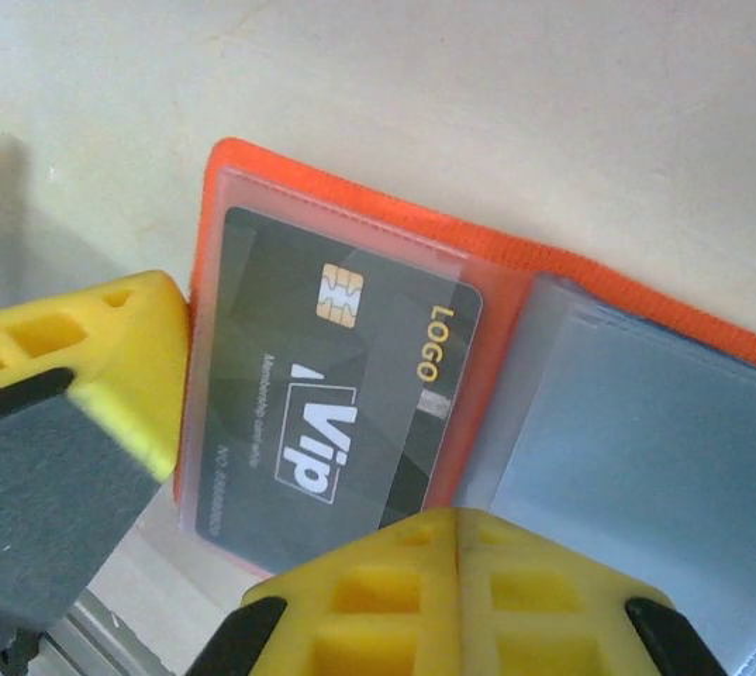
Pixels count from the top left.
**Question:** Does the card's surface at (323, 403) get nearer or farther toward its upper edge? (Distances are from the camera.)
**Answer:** Nearer.

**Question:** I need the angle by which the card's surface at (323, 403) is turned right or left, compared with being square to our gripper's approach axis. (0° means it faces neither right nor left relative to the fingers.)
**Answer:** 19° left.

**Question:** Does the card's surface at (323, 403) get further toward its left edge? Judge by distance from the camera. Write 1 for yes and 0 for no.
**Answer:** 1

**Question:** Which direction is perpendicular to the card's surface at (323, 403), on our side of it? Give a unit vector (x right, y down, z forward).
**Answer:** (-0.44, 0.27, -0.86)

